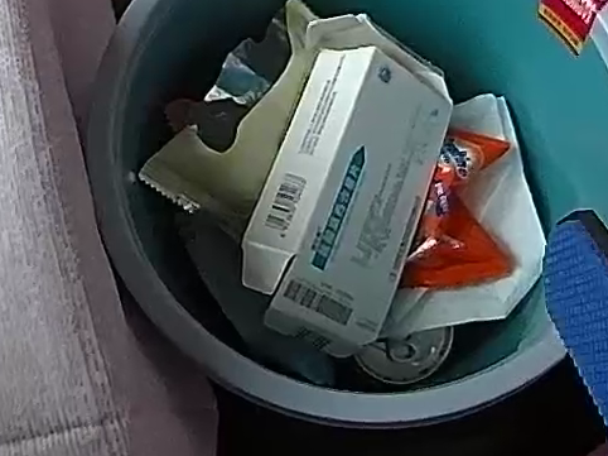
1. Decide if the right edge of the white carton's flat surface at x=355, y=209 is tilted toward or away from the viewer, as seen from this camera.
away from the viewer
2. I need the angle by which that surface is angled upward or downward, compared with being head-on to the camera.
1 degree downward
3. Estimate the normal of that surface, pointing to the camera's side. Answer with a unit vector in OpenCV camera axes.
(0.58, 0.03, -0.81)
